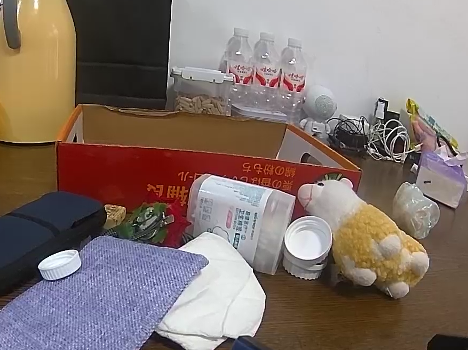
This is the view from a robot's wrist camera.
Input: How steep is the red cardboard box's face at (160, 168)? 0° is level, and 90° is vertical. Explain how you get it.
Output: Normal (right, down, forward): x=0.25, y=0.37, z=-0.90
Up: x=0.17, y=-0.94, z=-0.31
Result: 88 degrees.
